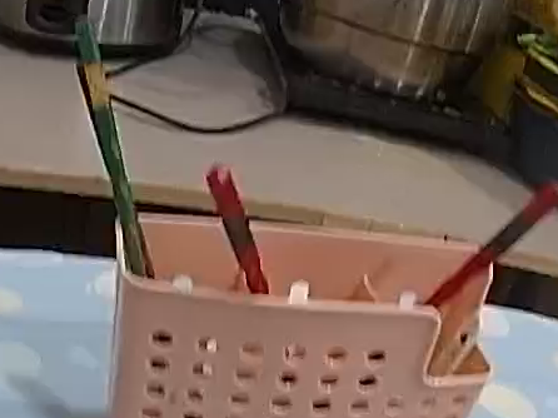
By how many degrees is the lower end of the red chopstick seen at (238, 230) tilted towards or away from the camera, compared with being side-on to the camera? 48° away from the camera
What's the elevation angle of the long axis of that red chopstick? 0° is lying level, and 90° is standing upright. 59°
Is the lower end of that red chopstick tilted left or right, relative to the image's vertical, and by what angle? 20° right
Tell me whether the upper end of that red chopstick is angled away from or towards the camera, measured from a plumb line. Towards the camera
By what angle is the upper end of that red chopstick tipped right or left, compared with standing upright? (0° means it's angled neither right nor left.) 22° left
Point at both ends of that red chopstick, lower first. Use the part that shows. (261, 295) and (214, 166)
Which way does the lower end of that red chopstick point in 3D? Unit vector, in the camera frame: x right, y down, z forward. [0.18, 0.66, 0.73]
